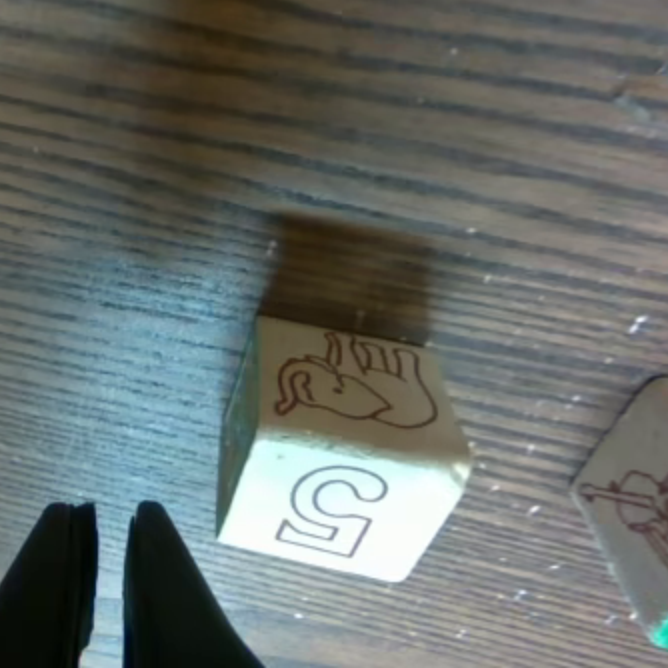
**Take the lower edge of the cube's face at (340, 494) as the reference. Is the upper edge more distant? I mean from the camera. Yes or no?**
No

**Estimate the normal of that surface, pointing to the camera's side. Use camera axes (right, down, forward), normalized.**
[0.09, 0.54, -0.83]

